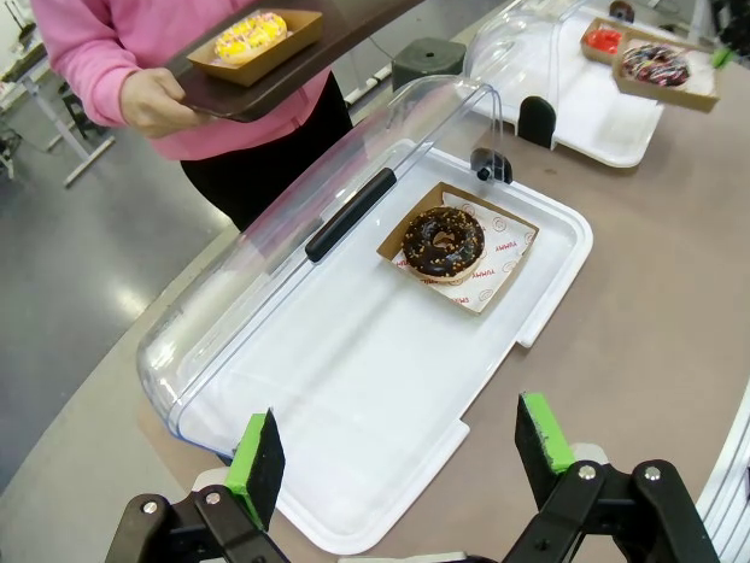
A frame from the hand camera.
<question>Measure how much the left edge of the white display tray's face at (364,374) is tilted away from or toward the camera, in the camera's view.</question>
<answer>14 degrees away from the camera</answer>
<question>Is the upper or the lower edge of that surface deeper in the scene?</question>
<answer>the upper edge</answer>
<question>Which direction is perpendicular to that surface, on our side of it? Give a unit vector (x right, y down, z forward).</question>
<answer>[-0.21, -0.49, -0.84]</answer>
